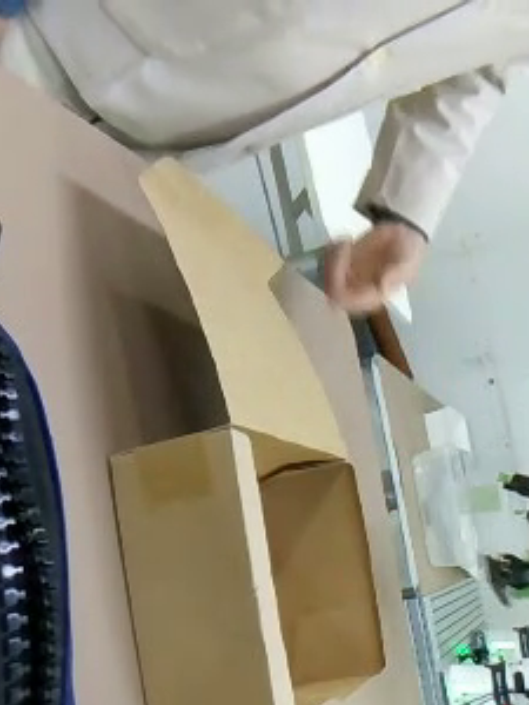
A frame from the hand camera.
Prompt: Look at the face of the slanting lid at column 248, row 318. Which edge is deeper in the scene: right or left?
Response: The right edge.

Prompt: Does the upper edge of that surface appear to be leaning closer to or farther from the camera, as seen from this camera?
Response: Farther from the camera.

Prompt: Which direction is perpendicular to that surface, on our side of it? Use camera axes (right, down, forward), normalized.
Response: x=0.88, y=-0.41, z=-0.26

